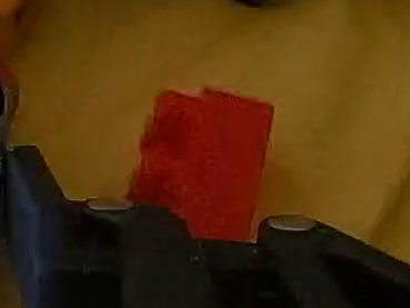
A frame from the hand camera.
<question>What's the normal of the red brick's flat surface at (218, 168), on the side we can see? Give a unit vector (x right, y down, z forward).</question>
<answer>x=0.28, y=-0.28, z=-0.92</answer>
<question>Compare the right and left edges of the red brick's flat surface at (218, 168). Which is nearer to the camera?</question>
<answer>left</answer>
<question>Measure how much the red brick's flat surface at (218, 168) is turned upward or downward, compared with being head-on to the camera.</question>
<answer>16 degrees up</answer>
